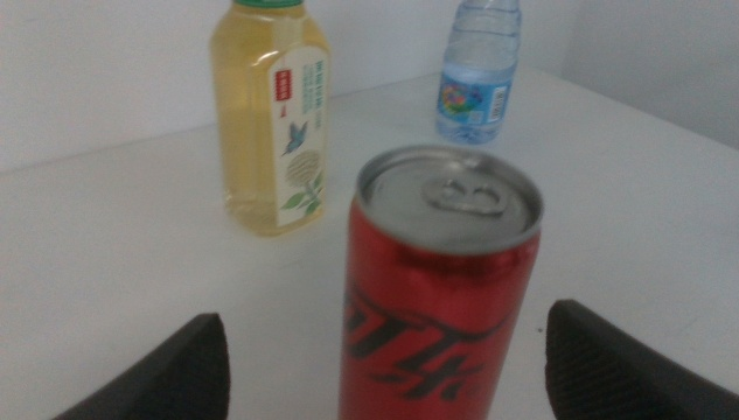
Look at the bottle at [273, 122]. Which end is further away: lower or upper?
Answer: lower
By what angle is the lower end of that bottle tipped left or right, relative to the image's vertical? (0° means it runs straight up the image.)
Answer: right by 4°
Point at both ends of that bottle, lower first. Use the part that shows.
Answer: [281, 234] and [265, 0]
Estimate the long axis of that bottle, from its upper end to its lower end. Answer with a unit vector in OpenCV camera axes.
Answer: [-0.05, 0.81, 0.59]
